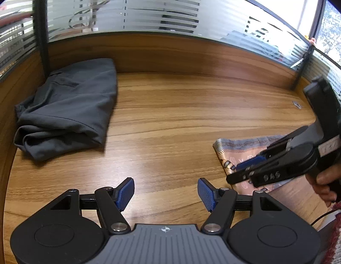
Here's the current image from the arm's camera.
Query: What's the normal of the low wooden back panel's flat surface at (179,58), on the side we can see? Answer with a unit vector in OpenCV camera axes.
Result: (0.30, 0.65, -0.70)
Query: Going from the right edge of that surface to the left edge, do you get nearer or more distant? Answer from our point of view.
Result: nearer
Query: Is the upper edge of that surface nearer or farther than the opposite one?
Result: nearer
